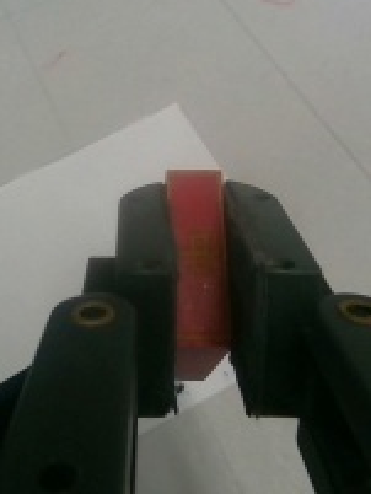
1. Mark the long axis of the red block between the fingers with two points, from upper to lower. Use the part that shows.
(x=194, y=169) and (x=207, y=379)
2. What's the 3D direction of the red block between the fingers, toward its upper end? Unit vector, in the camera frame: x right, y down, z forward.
[-0.04, -0.89, 0.45]
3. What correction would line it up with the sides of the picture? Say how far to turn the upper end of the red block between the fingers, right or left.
turn it right by 3°
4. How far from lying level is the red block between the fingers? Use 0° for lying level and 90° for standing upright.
2°
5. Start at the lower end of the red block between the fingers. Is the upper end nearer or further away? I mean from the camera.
further away
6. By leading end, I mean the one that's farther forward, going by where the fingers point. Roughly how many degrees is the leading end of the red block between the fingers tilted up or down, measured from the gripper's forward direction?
up by 40°
